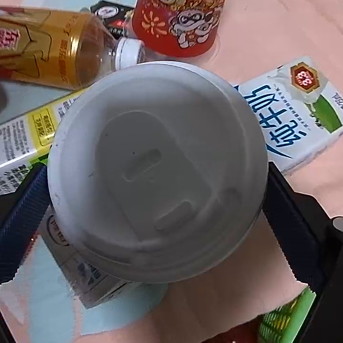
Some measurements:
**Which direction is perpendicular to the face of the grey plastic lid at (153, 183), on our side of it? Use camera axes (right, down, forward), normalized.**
[-0.05, -0.13, -0.99]

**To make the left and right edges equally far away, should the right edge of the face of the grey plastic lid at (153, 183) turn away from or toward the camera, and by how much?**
Turn it away from the camera by 6 deg.

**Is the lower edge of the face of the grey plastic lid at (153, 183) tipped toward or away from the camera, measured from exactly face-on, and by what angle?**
Toward the camera by 5 deg.

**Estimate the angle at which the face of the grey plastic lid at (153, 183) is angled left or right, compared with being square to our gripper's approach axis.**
Left by 9 deg.

